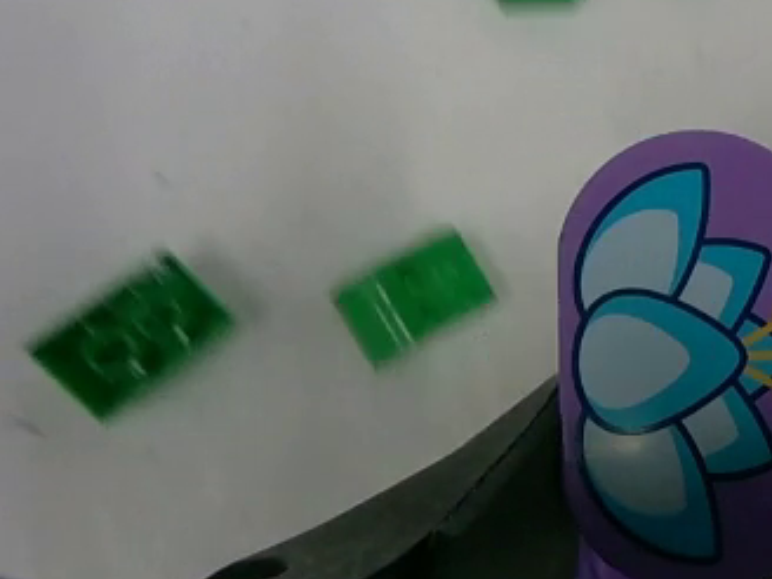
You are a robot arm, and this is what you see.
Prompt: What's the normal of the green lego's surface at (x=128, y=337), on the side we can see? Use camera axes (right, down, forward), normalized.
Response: (0.07, -0.24, -0.97)

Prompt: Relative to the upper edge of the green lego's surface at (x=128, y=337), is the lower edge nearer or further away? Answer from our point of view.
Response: nearer

